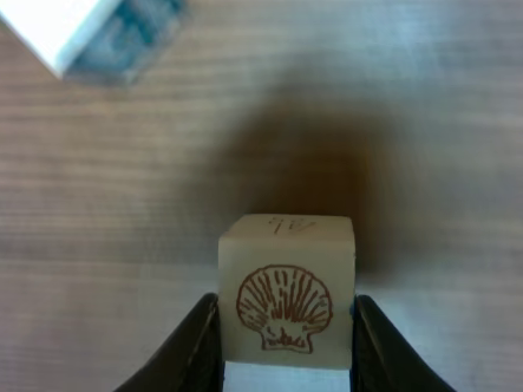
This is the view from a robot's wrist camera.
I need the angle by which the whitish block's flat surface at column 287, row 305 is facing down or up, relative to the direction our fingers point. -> Up by 22 deg.
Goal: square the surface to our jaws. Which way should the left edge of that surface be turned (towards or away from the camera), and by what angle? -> Turn it towards the camera by 8 deg.
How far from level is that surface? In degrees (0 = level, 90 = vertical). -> 7 deg.
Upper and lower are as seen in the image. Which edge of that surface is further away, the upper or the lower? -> Lower.
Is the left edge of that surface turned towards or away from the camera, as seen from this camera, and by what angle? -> Away by 8 deg.
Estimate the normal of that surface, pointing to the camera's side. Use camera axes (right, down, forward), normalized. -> (-0.20, 0.08, -0.98)
